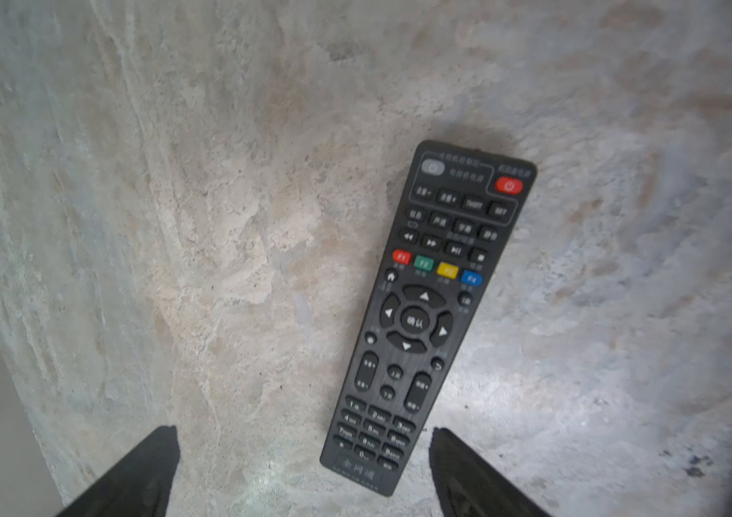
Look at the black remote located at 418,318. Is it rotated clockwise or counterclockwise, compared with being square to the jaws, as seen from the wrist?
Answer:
CW
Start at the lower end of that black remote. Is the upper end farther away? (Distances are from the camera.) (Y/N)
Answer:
N
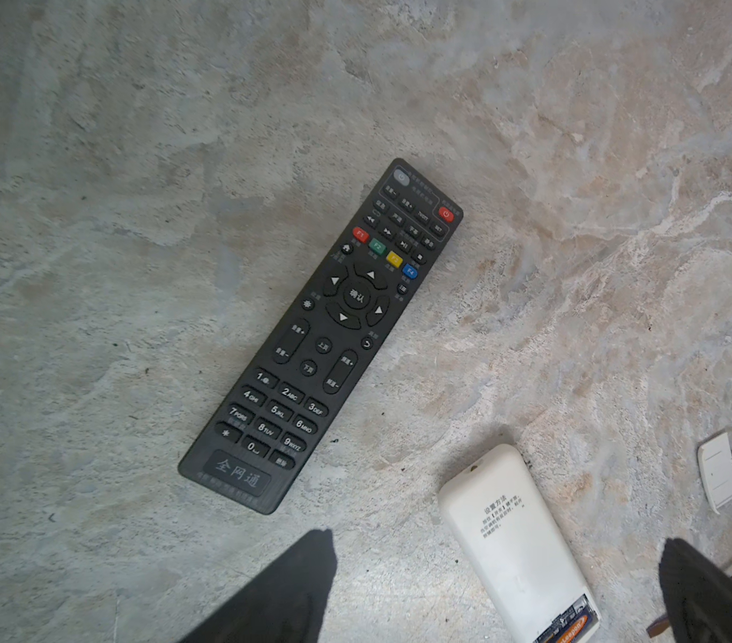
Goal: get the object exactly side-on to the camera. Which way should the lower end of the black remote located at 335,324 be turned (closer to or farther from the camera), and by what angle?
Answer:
0°
